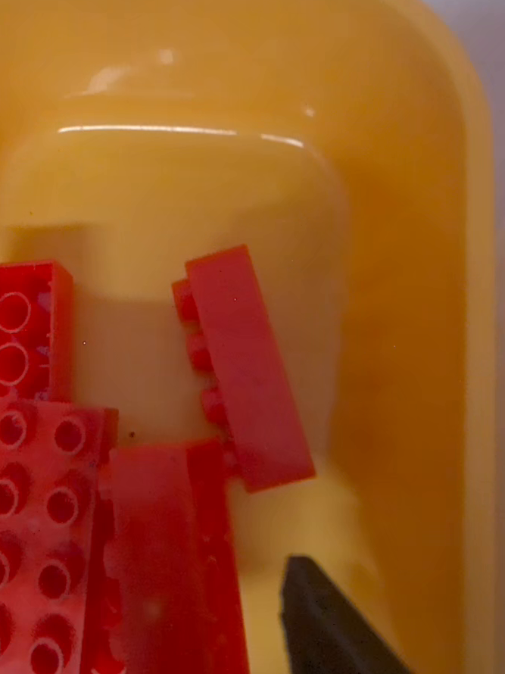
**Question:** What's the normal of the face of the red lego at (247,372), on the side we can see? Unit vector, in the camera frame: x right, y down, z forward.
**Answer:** x=0.07, y=-0.13, z=-0.99

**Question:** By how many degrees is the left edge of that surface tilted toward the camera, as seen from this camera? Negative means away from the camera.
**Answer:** 4

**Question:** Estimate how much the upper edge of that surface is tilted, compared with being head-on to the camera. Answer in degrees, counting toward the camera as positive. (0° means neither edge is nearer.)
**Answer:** -4

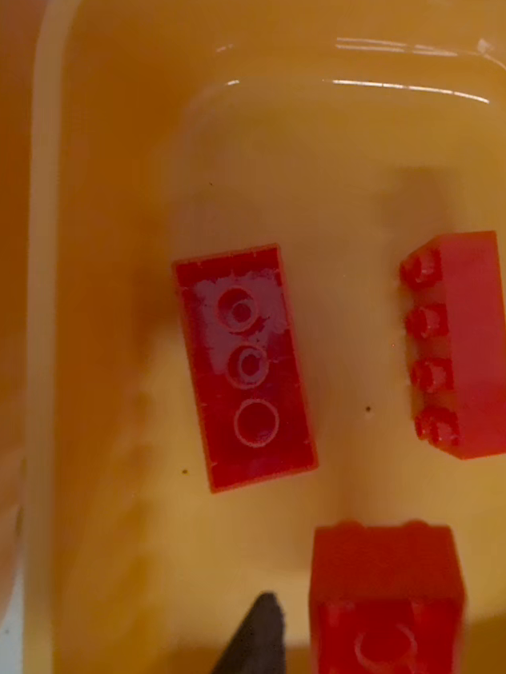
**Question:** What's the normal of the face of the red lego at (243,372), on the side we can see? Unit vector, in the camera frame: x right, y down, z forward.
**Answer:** x=-0.05, y=-0.02, z=-1.00

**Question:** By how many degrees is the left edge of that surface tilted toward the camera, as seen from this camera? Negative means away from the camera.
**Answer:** -4

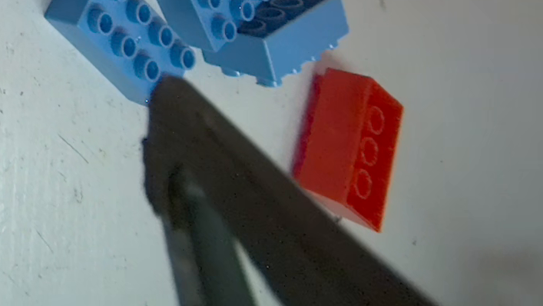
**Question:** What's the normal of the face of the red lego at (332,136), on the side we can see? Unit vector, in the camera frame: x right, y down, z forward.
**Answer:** x=-0.42, y=-0.30, z=-0.86

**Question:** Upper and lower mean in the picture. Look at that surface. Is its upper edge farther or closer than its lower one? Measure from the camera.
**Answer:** farther

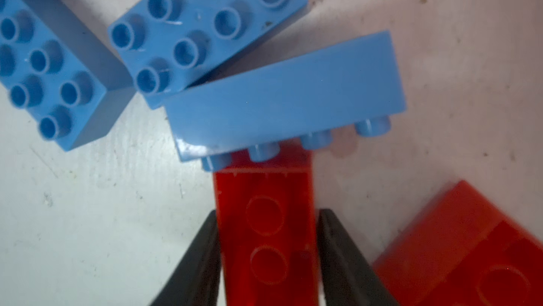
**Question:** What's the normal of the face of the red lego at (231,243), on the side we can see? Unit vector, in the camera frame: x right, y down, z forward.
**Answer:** x=0.01, y=0.30, z=-0.95

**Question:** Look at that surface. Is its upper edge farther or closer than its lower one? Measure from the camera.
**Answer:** closer

